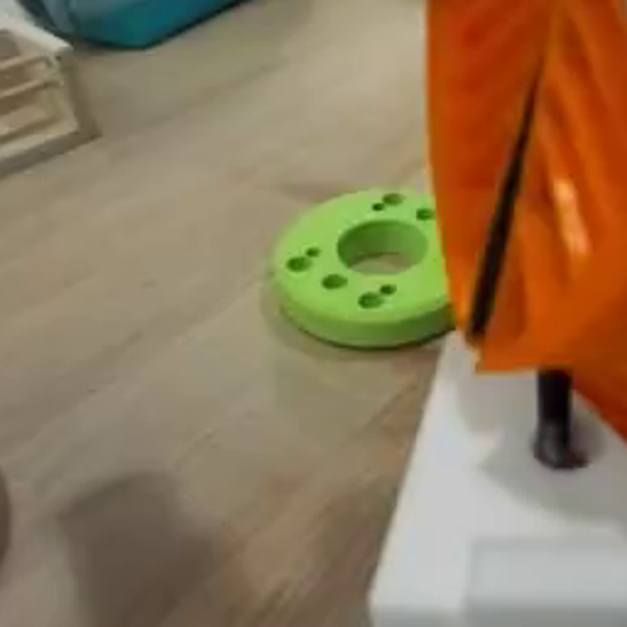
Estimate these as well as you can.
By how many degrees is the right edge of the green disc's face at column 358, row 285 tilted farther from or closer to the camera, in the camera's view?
7° closer to the camera.
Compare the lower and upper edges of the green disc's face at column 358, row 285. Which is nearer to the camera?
The lower edge.
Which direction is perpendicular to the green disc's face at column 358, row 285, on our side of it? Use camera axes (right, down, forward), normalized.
(-0.12, -0.71, -0.69)
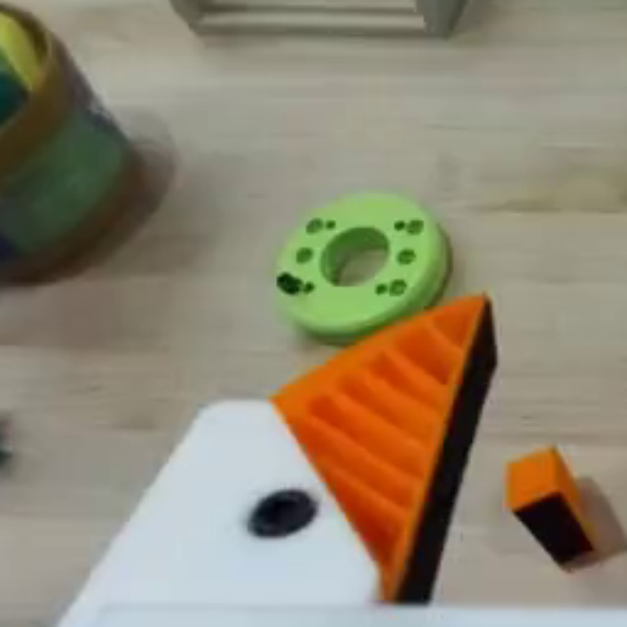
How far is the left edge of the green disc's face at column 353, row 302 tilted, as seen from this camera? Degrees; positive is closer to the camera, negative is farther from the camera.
-27
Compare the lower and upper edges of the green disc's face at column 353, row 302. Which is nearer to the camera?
The lower edge.
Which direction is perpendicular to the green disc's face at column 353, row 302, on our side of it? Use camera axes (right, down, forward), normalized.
(-0.42, -0.49, -0.76)
